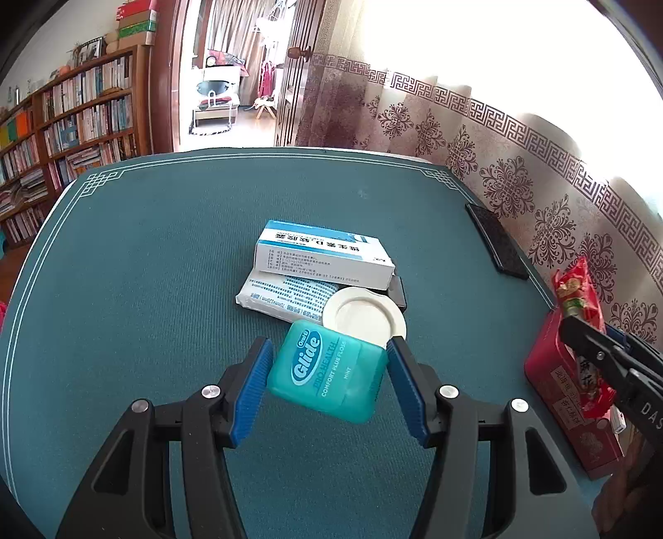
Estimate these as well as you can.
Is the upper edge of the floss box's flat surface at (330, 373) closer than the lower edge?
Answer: no
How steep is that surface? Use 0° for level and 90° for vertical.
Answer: 9°
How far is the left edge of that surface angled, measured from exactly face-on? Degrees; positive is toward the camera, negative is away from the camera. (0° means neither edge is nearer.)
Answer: 10
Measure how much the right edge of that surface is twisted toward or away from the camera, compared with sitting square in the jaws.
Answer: away from the camera by 8°
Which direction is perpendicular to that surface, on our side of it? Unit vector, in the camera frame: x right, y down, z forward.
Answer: x=0.17, y=-0.53, z=-0.83
